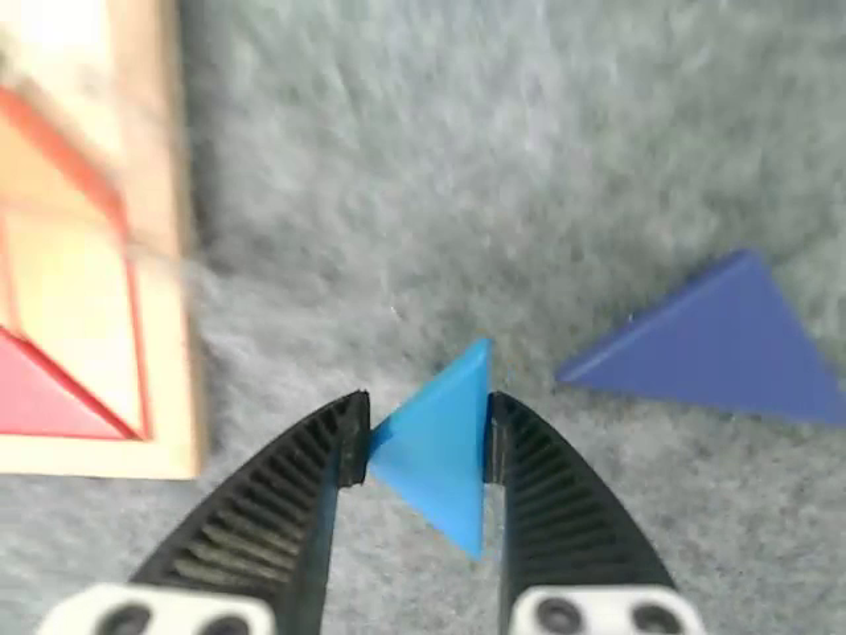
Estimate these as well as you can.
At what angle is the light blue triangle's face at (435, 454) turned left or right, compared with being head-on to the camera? Left by 3°.
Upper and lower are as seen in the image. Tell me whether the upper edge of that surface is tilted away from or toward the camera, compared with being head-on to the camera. Toward.
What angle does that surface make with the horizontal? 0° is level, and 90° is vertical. 3°.
